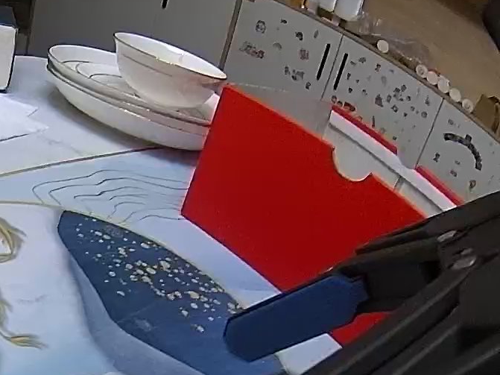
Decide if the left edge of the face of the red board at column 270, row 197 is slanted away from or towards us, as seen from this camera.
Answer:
away from us
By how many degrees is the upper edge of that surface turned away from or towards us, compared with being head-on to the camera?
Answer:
towards us by 8°
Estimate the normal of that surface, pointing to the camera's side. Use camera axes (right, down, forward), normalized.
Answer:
x=-0.40, y=0.11, z=-0.91
